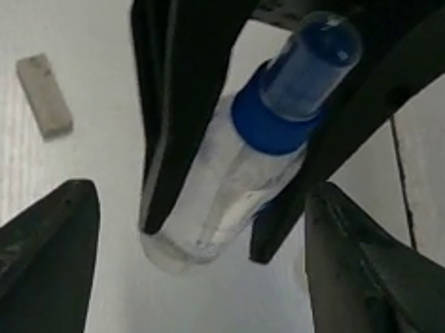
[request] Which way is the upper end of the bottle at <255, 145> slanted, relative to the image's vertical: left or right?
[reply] Right.
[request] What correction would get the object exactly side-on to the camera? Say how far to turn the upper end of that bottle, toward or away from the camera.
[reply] Turn it 48° away from the camera.
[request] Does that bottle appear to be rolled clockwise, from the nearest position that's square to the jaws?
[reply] Yes.
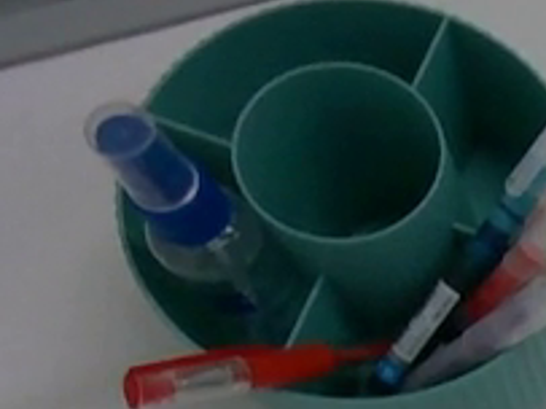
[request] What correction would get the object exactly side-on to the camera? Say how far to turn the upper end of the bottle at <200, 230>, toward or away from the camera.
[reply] Turn it 46° away from the camera.
